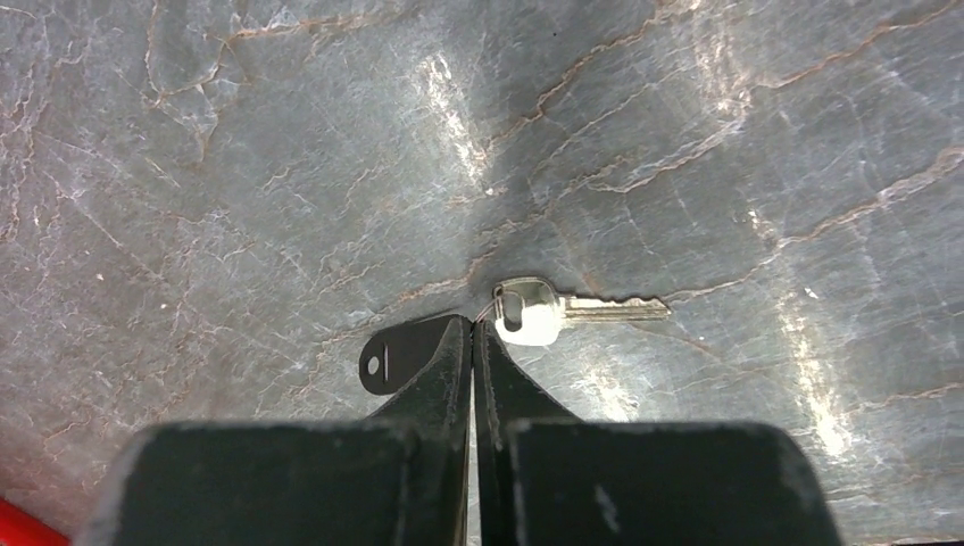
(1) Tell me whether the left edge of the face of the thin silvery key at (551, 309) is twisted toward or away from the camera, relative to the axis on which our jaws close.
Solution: away
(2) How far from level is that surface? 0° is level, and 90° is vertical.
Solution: 8 deg
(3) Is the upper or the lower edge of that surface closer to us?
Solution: upper
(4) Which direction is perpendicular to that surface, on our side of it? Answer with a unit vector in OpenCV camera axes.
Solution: [-0.16, 0.41, -0.90]
